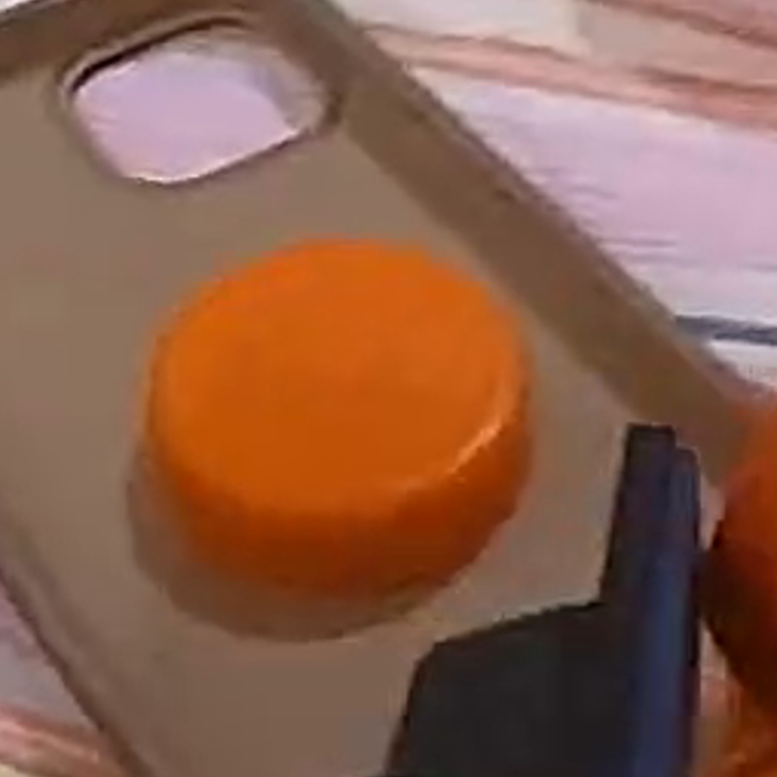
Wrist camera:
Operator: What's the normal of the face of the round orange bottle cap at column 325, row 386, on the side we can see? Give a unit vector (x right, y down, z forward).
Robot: (-0.05, -0.63, -0.77)
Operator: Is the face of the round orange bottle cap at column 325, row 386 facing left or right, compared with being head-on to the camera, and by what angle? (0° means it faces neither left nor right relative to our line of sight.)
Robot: left by 5 degrees
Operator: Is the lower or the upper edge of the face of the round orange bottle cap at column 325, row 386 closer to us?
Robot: lower
